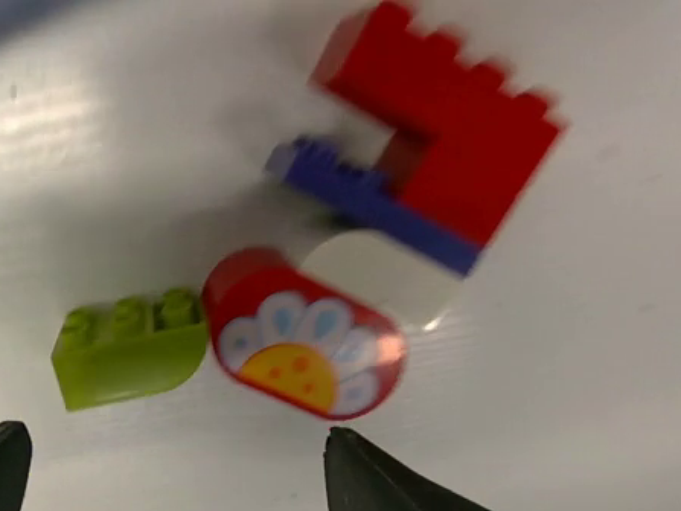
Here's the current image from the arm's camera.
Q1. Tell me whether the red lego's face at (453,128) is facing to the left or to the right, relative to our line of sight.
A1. Right

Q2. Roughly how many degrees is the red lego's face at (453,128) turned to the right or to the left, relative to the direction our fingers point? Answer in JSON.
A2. {"direction": "right", "degrees": 5}

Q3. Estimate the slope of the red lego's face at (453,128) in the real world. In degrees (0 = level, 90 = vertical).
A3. 2 degrees

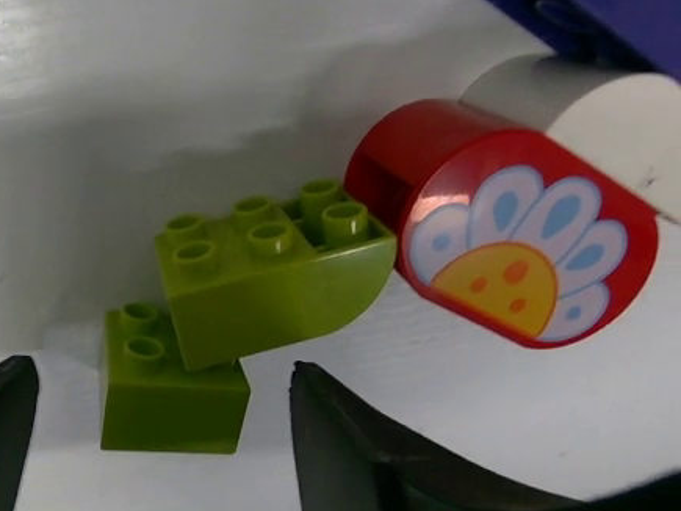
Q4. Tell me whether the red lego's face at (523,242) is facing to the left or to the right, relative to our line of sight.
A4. Right

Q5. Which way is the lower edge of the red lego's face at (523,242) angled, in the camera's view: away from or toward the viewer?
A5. Away

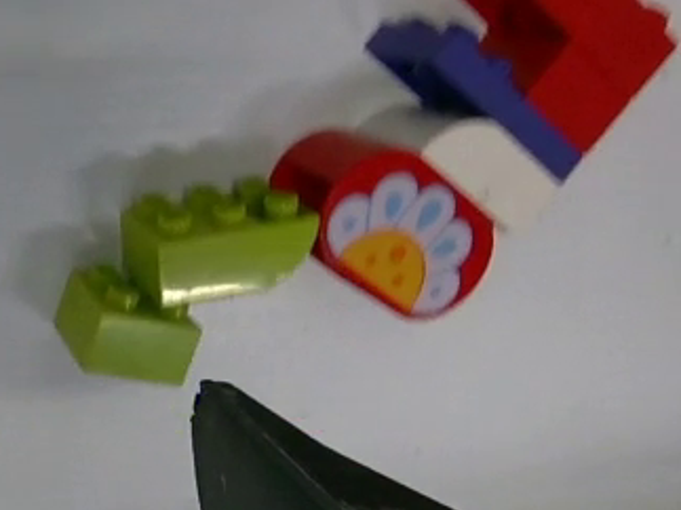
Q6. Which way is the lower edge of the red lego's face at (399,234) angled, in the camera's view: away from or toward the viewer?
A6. Away

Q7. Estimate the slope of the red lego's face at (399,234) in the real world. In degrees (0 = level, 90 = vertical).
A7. 1 degree

